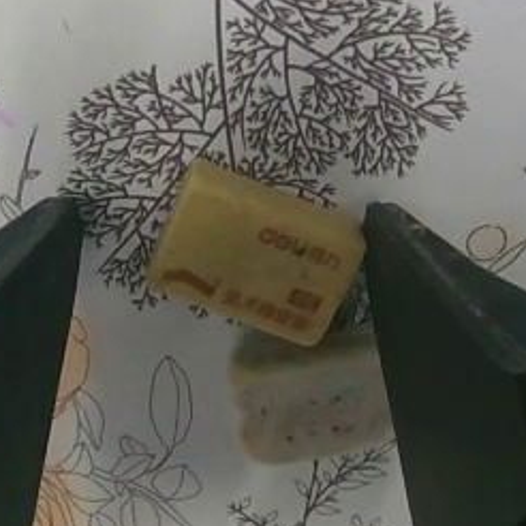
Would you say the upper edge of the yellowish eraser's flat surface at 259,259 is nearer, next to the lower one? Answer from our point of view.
yep
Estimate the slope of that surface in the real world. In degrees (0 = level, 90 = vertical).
3°
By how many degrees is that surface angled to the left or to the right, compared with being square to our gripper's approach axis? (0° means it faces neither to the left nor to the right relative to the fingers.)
4° right
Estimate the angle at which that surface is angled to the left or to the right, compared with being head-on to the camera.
5° right
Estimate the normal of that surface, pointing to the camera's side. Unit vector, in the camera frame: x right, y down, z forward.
[0.08, 0.42, -0.90]
